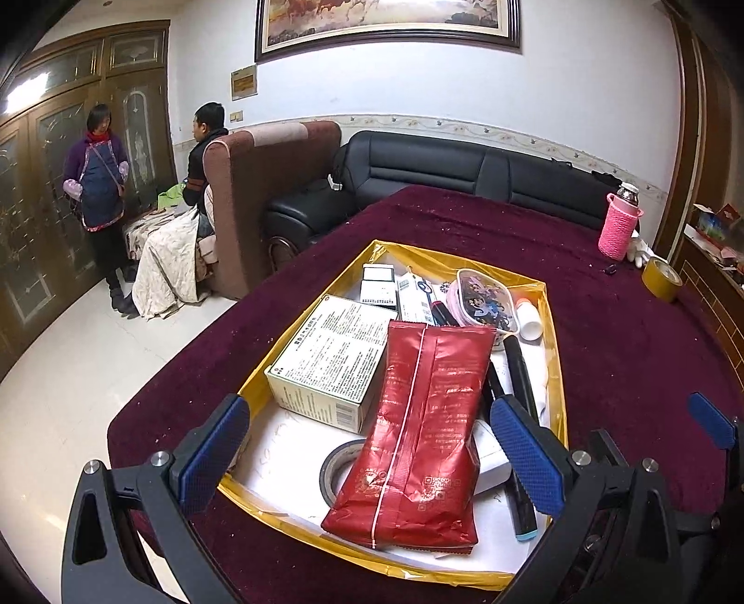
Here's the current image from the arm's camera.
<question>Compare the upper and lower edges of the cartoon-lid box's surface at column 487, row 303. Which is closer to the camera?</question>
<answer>Lower</answer>
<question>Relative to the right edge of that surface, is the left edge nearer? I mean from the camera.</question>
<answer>Yes</answer>
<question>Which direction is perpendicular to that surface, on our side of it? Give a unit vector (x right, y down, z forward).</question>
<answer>x=0.20, y=-0.73, z=-0.65</answer>
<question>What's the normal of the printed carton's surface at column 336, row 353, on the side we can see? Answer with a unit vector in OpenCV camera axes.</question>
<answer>x=0.05, y=-0.80, z=-0.60</answer>
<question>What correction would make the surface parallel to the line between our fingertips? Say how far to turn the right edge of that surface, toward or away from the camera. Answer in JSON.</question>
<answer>{"turn": "toward", "degrees": 2}</answer>
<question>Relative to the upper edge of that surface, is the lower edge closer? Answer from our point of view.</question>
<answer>Yes</answer>
